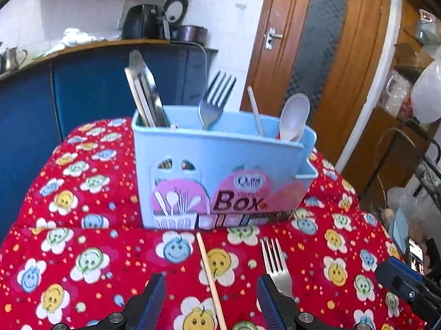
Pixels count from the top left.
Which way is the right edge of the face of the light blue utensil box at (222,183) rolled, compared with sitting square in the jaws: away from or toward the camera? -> away
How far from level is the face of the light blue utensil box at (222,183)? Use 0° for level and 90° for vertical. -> 89 deg
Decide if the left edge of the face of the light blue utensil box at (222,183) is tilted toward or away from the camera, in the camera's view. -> toward
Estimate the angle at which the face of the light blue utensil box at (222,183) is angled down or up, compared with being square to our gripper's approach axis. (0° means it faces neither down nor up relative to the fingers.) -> 35 deg down
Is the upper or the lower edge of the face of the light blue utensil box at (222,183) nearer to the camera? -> upper
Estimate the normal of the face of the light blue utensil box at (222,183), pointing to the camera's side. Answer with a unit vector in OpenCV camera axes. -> x=0.23, y=0.54, z=-0.81
